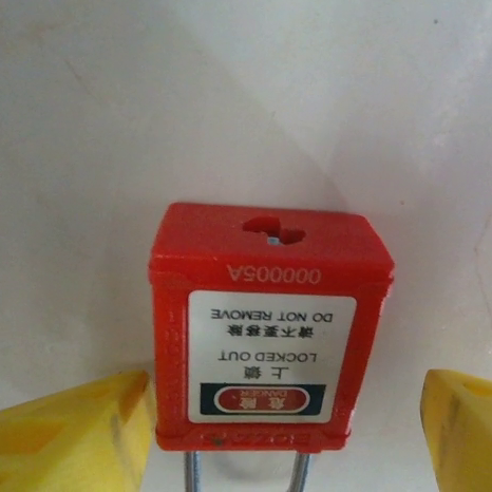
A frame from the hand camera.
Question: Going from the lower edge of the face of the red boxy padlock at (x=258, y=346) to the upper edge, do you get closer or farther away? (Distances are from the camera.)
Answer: Closer.

